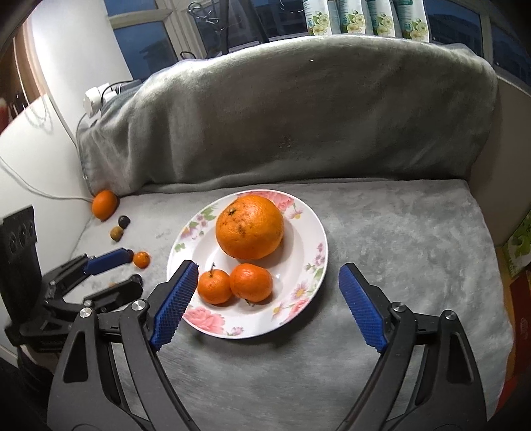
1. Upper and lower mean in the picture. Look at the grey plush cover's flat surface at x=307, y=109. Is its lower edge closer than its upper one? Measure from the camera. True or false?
false
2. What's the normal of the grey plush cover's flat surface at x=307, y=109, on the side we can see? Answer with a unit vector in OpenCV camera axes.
(-0.21, 0.78, -0.59)
